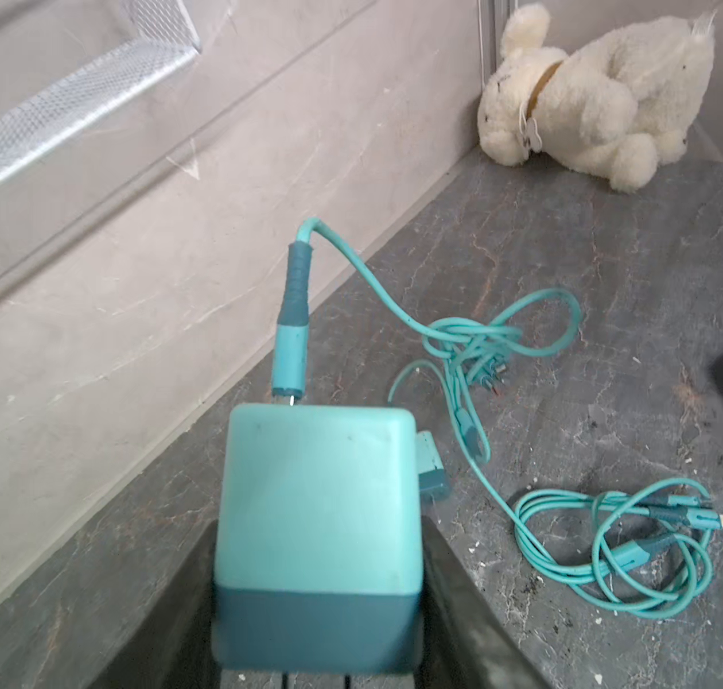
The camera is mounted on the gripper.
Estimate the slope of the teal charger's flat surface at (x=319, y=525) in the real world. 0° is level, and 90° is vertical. 33 degrees
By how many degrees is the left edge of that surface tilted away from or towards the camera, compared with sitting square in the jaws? 1 degree away from the camera
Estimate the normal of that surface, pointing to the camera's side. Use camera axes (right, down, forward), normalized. [0.09, -0.22, -0.97]
